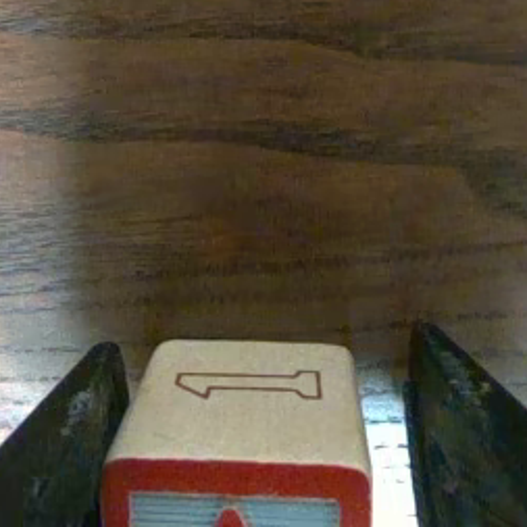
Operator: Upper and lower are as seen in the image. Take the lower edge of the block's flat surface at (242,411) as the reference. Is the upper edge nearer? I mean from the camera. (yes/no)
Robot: No
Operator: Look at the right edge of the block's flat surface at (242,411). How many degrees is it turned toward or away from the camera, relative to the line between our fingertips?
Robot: 1 degree away from the camera
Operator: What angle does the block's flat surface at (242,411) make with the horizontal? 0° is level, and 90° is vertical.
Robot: 84 degrees
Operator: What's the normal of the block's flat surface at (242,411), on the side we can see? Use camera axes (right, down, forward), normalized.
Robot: x=0.02, y=-0.91, z=-0.41
